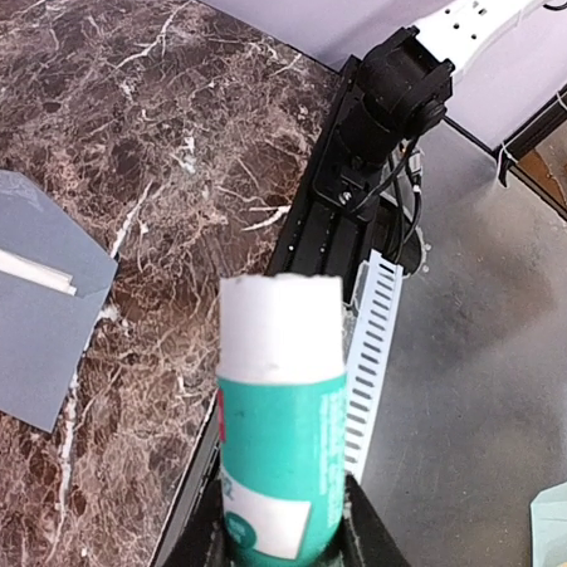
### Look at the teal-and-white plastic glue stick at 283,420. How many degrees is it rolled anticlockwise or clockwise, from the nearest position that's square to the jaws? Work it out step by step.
Ends: upper 281,274; lower 285,566
Axis, lower to upper (right, down, forward): x=-0.02, y=-1.00, z=-0.01
Fingers: x=-0.02, y=-0.44, z=0.90
Result: 0 degrees

